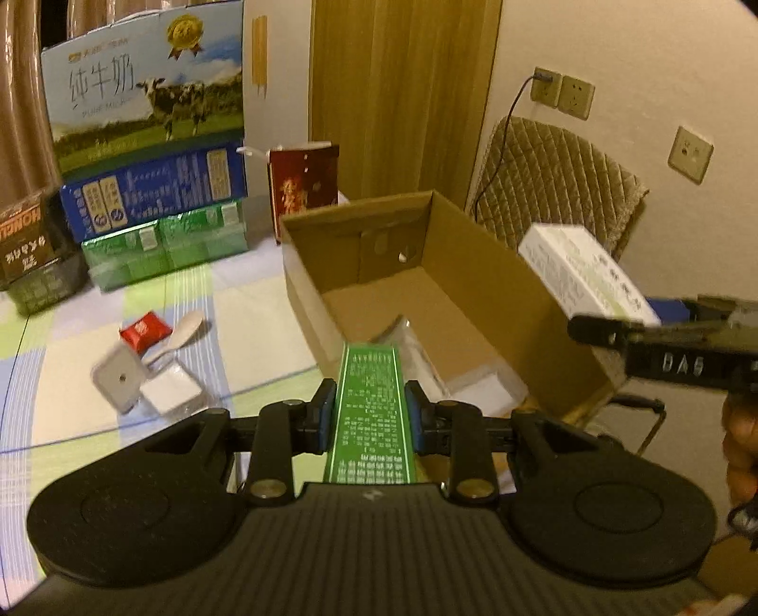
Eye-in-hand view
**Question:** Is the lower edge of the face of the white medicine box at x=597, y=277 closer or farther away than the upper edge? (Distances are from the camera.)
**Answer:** closer

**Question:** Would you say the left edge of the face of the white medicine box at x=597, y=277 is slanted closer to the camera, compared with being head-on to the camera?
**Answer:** yes

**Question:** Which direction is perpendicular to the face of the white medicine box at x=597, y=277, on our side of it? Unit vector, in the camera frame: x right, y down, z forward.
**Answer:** (0.23, -0.62, -0.75)

